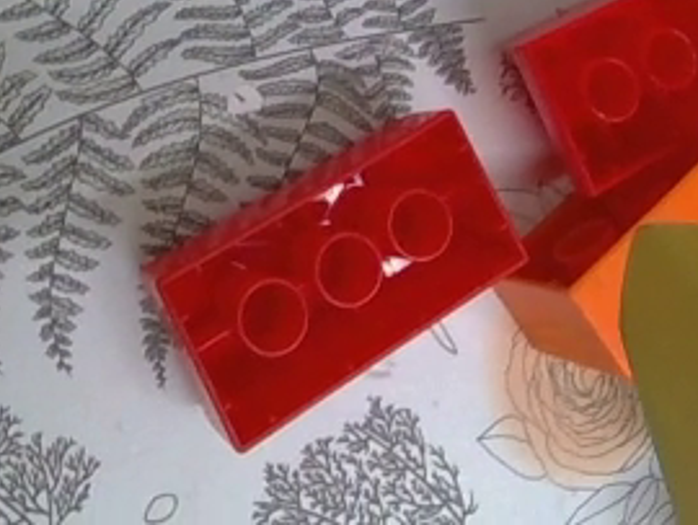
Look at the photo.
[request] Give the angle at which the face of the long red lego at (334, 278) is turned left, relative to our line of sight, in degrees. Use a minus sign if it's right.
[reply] -18
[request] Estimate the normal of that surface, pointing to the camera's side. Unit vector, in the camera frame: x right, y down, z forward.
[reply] (0.32, 0.00, -0.95)
